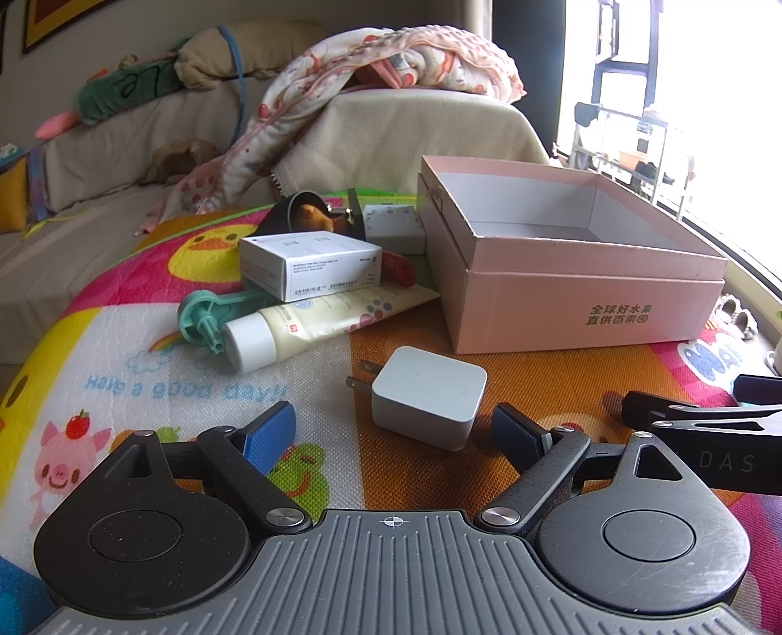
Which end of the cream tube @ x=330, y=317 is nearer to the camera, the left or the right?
left
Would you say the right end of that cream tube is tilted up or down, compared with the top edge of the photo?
up
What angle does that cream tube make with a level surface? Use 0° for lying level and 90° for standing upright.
5 degrees
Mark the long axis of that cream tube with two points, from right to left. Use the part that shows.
x=435, y=285 and x=225, y=350
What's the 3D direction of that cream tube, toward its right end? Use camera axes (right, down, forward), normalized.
x=0.78, y=-0.26, z=0.57
